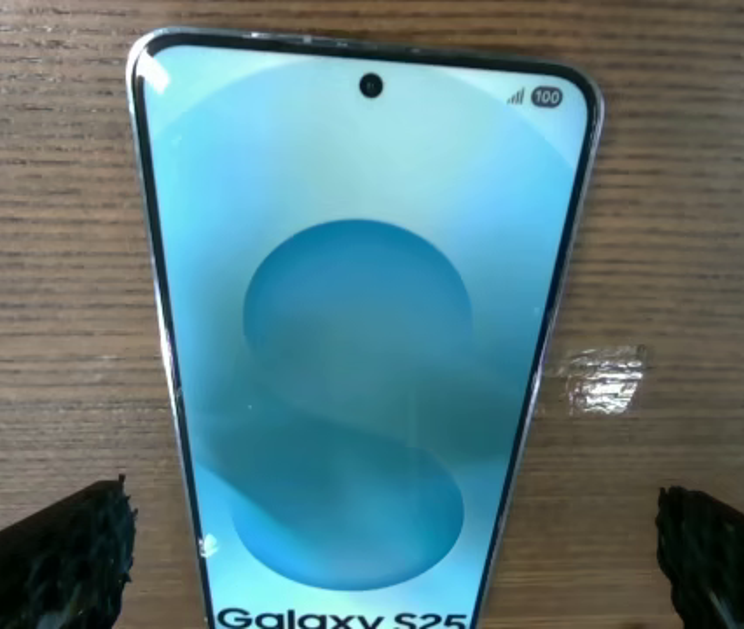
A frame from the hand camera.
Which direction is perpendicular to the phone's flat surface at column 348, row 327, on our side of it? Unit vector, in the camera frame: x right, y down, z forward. [-0.01, 0.47, -0.88]
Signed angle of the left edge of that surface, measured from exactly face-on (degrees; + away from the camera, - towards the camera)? 3
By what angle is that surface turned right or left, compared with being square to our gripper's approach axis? 3° right.
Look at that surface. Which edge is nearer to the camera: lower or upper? Upper.
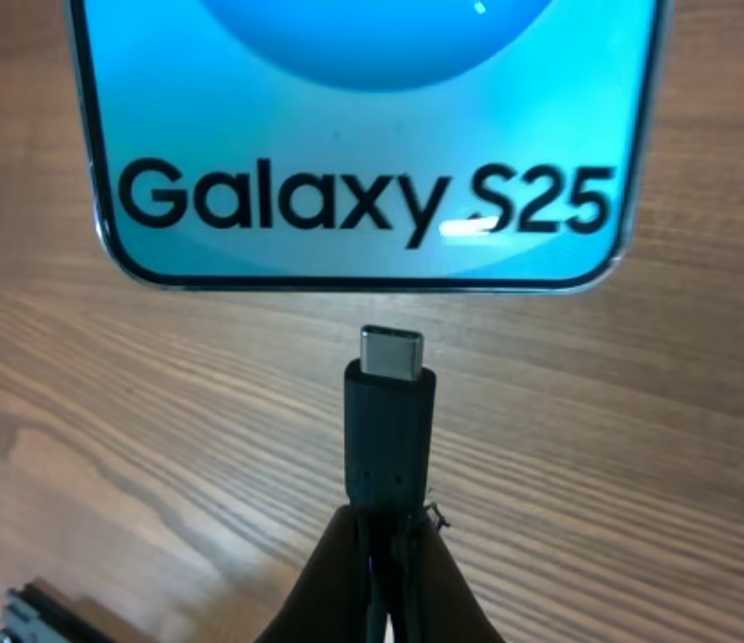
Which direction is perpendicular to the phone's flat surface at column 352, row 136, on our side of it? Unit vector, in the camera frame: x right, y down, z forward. [0.03, 0.32, -0.95]
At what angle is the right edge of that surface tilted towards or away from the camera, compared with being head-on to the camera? 0°.
